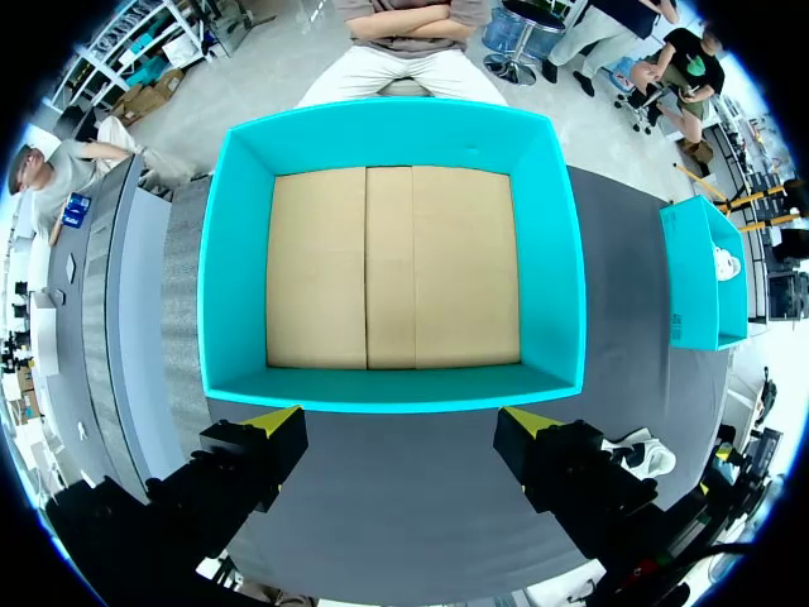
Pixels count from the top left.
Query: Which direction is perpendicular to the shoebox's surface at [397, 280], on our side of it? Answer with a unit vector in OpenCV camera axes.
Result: [0.02, -0.03, -1.00]
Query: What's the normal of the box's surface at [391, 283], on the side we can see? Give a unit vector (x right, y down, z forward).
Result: [0.02, -0.03, -1.00]
